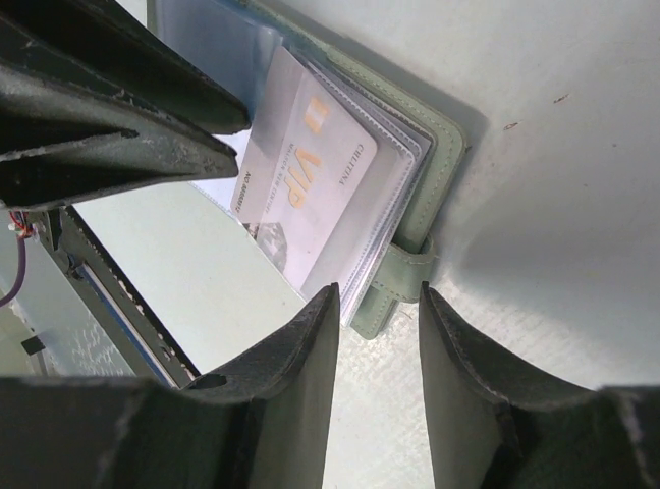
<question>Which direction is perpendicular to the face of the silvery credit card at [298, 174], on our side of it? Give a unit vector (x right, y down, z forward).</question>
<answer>[-0.72, 0.31, -0.61]</answer>
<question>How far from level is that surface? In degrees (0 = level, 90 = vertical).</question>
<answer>5 degrees</answer>
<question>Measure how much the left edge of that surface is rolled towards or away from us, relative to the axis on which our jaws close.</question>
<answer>41 degrees away from us</answer>
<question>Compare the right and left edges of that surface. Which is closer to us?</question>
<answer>the right edge</answer>
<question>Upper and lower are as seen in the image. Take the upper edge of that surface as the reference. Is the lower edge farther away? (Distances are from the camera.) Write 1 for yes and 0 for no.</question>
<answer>1</answer>
